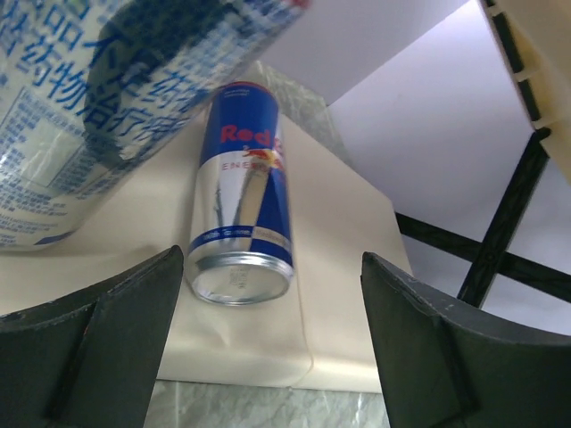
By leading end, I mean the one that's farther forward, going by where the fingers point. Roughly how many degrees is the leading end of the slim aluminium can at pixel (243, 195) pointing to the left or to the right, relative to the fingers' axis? 4 degrees left.
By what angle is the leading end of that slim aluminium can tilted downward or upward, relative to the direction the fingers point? 6 degrees up.
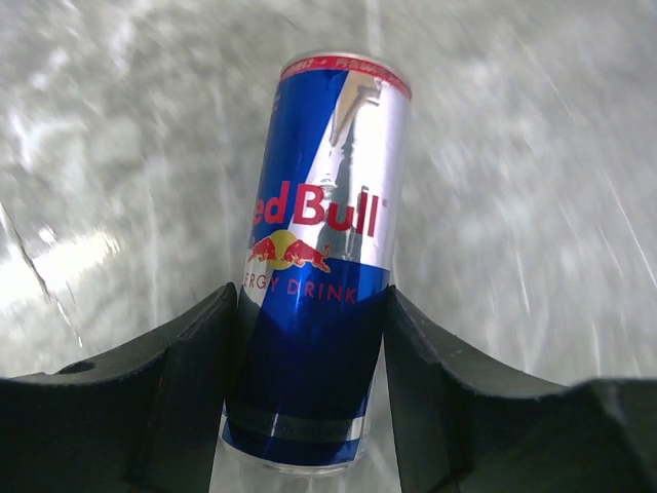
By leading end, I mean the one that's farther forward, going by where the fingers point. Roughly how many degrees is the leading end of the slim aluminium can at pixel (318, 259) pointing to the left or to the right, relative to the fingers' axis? 8 degrees right.
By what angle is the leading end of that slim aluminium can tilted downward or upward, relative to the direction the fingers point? 31 degrees up.
